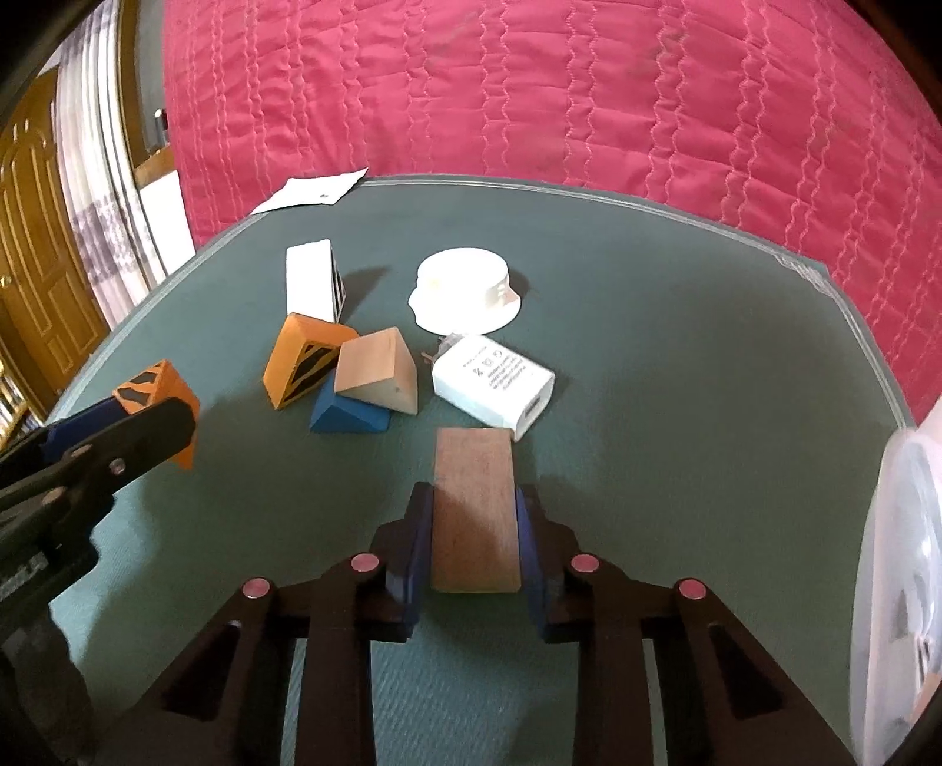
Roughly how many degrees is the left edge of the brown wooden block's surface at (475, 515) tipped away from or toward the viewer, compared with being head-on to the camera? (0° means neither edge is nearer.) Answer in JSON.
{"direction": "away", "degrees": 1}
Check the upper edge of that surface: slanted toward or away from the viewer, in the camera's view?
Away.
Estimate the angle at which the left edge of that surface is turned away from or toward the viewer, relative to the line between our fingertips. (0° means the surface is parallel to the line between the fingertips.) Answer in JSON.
{"direction": "away", "degrees": 2}
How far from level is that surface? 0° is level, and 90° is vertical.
2°.
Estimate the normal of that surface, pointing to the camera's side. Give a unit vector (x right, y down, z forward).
(-0.03, -0.65, -0.76)
